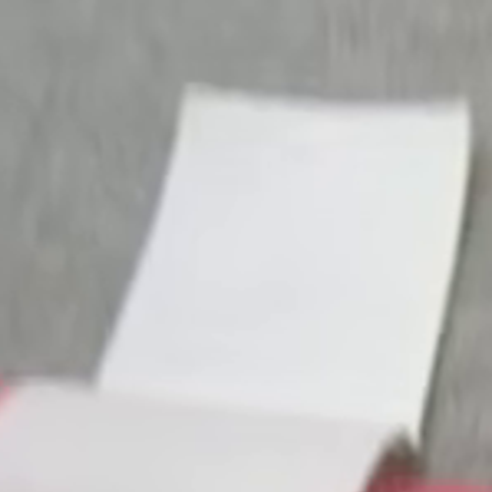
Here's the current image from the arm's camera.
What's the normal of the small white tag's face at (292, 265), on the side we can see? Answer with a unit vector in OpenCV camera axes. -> [-0.22, -0.63, -0.75]
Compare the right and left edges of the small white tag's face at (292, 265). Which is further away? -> The left edge.
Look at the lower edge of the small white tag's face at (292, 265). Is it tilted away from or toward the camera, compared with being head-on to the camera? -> Toward the camera.
